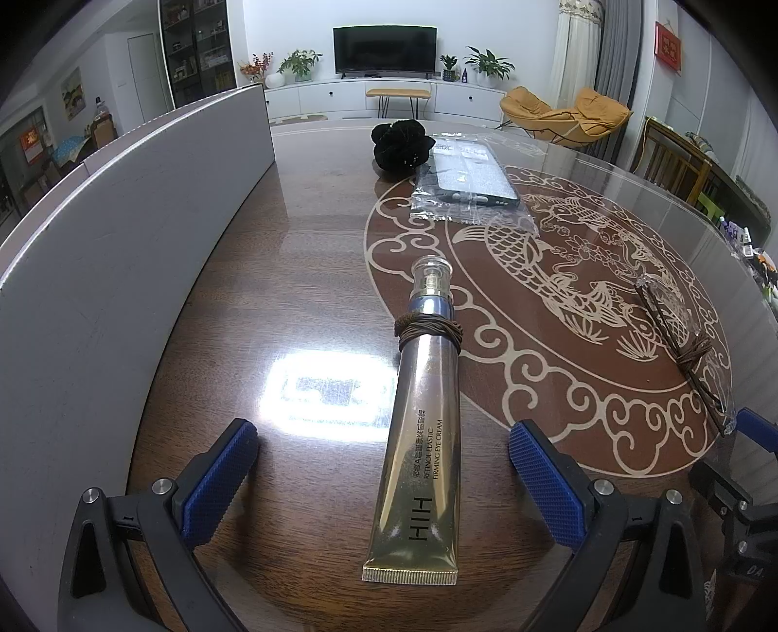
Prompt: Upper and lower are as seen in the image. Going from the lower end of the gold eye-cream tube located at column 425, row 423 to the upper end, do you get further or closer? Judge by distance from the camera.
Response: Further.

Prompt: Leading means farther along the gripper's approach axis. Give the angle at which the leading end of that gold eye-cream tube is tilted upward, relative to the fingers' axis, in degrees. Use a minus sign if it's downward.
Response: 43

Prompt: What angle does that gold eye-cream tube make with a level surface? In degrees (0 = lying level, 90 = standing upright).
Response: 3°.

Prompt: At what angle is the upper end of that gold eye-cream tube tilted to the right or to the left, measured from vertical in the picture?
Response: Right by 5°.

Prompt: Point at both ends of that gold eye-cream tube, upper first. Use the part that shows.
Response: column 433, row 256 and column 406, row 587

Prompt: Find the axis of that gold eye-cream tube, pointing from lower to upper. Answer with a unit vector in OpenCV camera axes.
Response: x=0.11, y=-0.80, z=0.59

